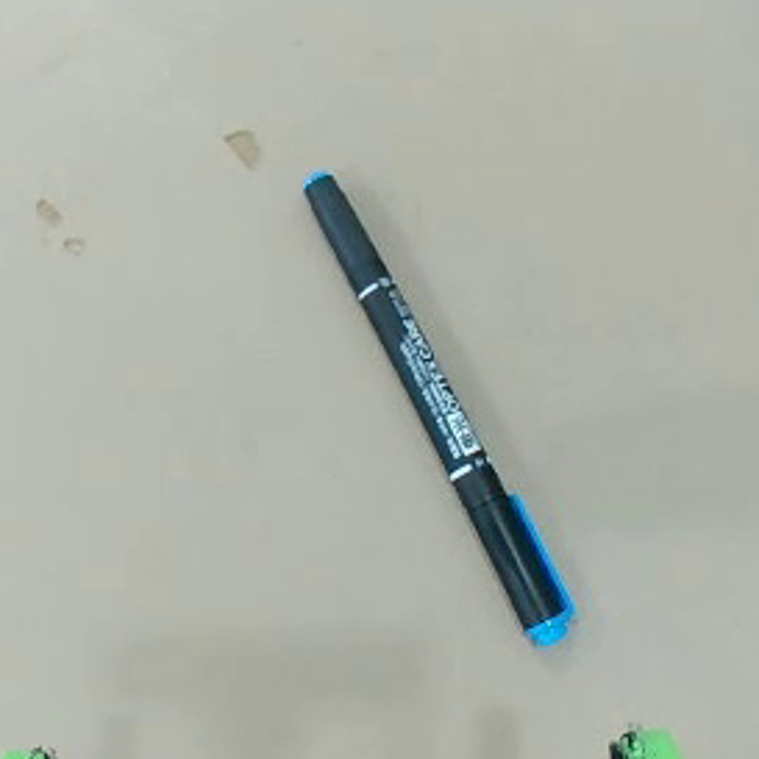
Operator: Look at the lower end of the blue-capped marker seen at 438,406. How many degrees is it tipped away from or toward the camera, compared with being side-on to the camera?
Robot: toward by 11°
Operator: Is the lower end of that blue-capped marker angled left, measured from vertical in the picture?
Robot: no
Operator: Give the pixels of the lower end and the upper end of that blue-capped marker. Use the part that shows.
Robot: 559,639 and 310,176
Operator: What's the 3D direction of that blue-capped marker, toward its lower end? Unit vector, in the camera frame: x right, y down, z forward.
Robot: x=0.46, y=0.86, z=-0.22
